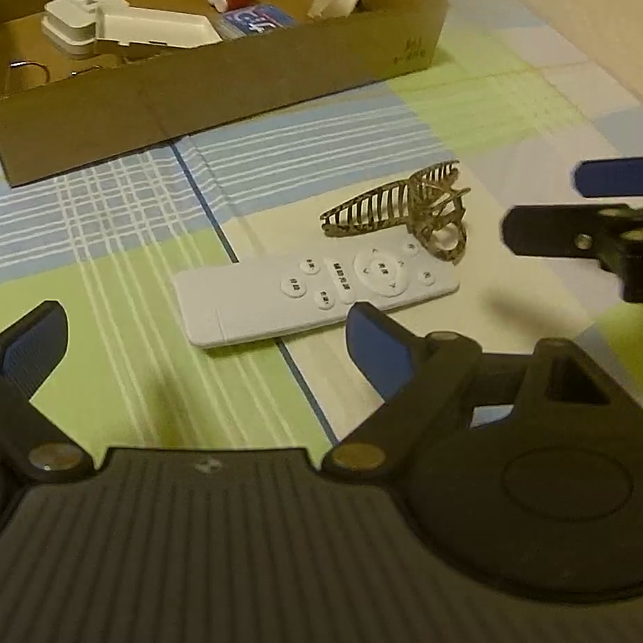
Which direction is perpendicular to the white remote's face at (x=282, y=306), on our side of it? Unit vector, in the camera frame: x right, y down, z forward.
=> (0.28, -0.47, -0.84)
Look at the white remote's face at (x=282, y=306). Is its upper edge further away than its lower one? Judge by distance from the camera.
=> Yes.
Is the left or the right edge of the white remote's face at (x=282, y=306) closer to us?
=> Left.
